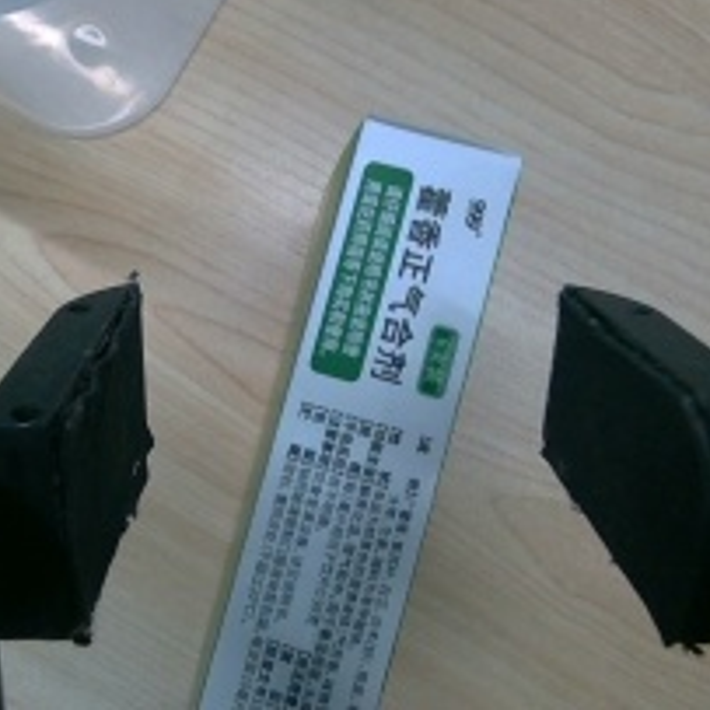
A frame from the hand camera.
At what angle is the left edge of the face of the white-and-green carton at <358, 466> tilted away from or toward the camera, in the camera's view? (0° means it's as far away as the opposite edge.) toward the camera by 5°
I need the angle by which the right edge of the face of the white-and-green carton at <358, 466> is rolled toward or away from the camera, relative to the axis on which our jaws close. toward the camera by 1°
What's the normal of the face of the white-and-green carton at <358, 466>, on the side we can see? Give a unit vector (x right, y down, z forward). [0.08, 0.01, -1.00]
